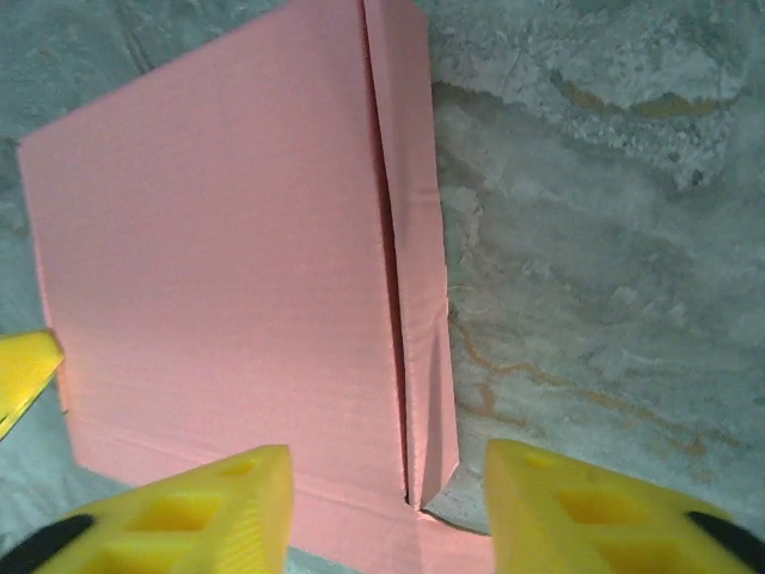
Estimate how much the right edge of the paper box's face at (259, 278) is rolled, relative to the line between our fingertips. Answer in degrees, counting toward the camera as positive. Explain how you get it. Normal (right, down, forward): [-0.54, 0.15, -0.83]
Line between the fingertips: [1.00, -0.02, -0.01]
Result: 33
